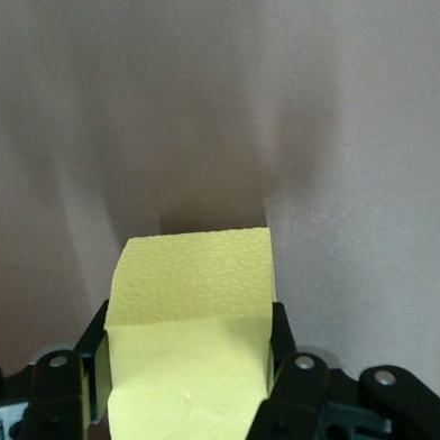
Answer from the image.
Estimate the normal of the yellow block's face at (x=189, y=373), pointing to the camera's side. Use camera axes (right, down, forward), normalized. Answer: (-0.01, 0.38, -0.93)
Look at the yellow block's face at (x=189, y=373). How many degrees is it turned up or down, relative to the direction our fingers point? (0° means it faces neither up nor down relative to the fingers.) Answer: Down by 11°
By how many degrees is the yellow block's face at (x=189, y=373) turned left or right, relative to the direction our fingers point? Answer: Left by 1°
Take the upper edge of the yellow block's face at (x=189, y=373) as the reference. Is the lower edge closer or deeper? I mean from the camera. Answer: Deeper
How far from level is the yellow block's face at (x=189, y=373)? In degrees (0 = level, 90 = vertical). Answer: 4°
